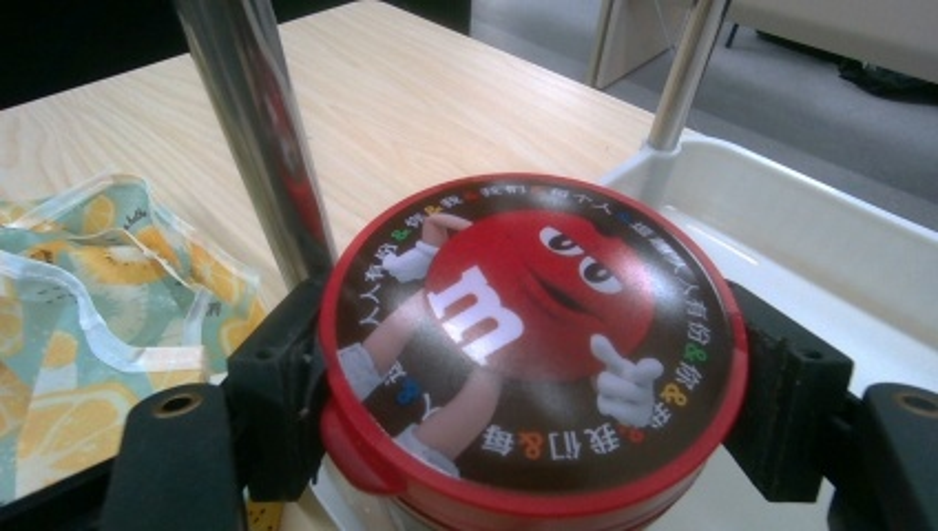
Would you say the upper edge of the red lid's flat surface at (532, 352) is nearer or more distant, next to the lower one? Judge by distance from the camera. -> more distant
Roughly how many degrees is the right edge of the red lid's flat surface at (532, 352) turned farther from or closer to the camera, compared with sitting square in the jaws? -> farther from the camera by 1°
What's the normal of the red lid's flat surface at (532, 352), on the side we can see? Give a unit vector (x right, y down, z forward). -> (0.03, -0.64, -0.77)
